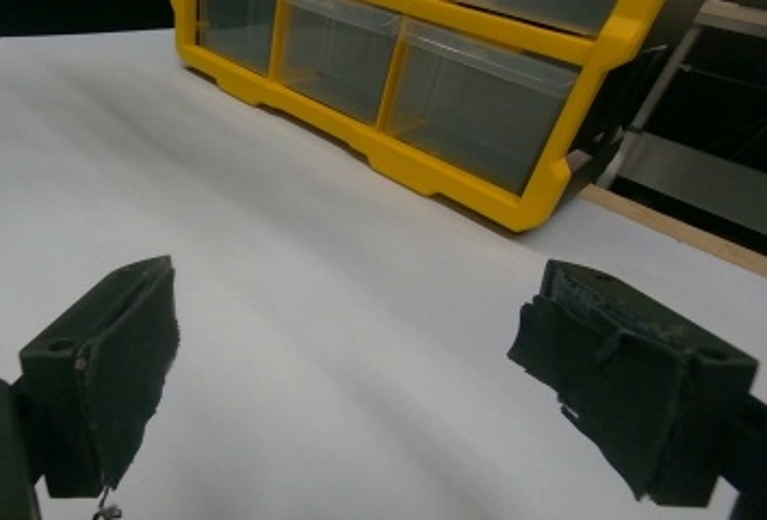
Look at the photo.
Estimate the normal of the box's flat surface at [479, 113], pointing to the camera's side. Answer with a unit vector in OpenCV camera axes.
(-0.61, 0.38, -0.70)
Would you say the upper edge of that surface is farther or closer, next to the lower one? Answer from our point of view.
Closer
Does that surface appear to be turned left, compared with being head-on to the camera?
Yes
